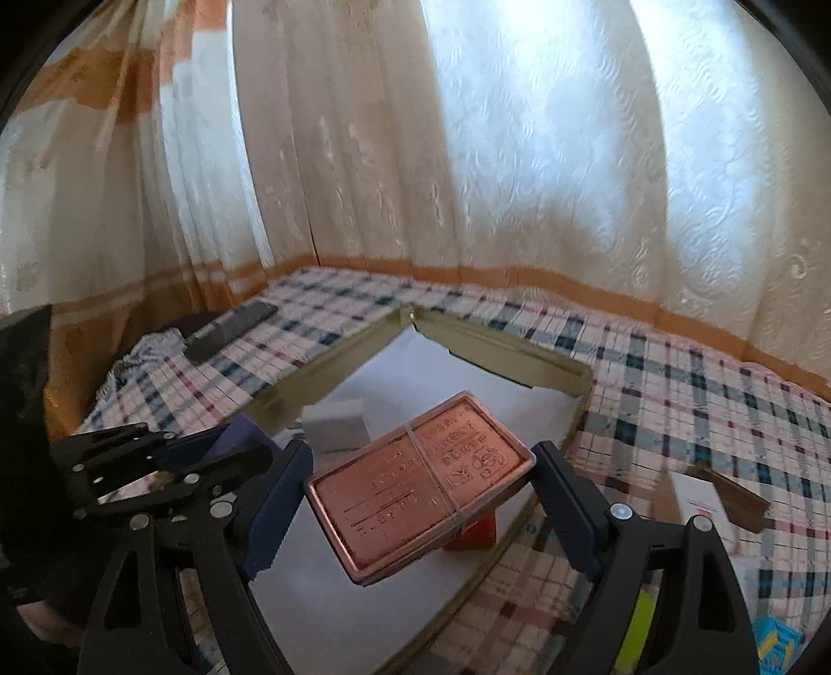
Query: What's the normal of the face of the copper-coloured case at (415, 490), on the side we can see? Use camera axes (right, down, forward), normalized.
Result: x=-0.04, y=-0.76, z=-0.65
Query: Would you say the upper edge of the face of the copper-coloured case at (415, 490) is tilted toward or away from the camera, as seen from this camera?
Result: away
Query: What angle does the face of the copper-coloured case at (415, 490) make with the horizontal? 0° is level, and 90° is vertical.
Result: 8 deg
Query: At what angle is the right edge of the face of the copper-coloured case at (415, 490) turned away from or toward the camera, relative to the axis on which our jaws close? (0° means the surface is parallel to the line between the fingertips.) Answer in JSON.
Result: {"direction": "toward", "degrees": 2}
